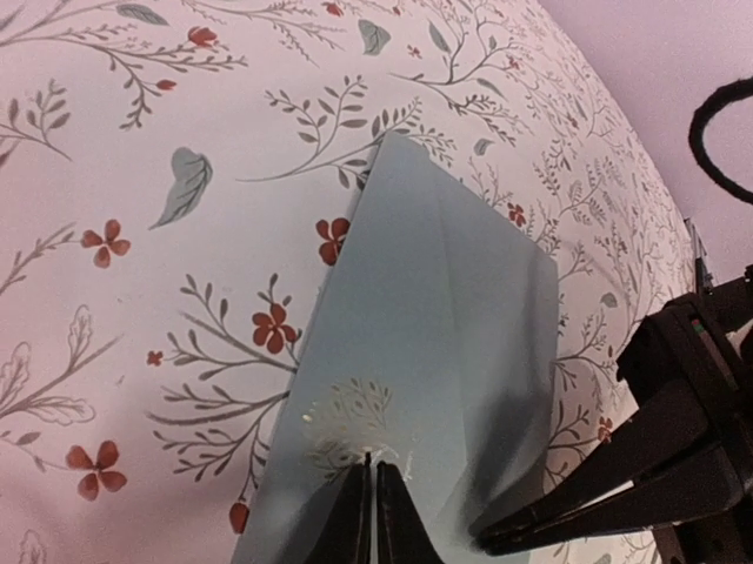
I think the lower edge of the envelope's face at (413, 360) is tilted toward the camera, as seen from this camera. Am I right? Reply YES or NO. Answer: YES
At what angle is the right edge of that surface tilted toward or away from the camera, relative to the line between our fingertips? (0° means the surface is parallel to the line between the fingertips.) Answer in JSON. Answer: {"direction": "away", "degrees": 32}
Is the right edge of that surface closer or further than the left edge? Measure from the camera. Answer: further
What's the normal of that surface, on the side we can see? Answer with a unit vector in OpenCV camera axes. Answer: [0.53, -0.32, -0.79]
